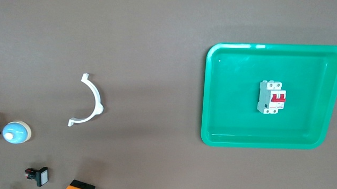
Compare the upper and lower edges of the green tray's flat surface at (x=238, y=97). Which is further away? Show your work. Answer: Normal (right, down, forward): x=-0.03, y=0.14, z=-0.99
Result: The lower edge.
